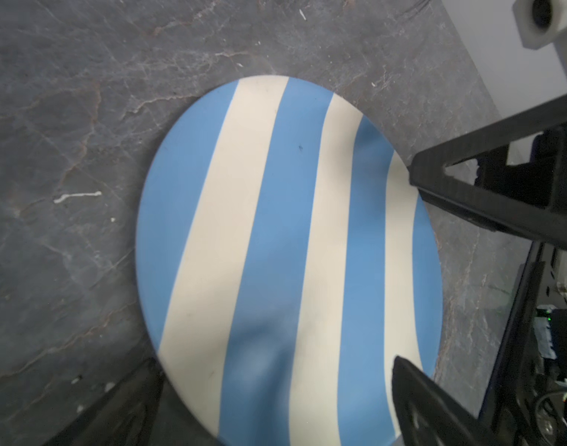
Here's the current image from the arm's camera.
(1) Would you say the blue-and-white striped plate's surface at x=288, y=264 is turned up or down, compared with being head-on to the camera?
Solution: Up
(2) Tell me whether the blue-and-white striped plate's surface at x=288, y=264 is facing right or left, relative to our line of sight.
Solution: Right
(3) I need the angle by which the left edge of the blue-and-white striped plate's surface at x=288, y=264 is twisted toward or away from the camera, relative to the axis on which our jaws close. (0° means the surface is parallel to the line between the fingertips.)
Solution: 29 degrees toward the camera
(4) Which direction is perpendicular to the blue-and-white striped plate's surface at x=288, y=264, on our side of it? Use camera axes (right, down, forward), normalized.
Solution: [0.52, -0.26, -0.81]
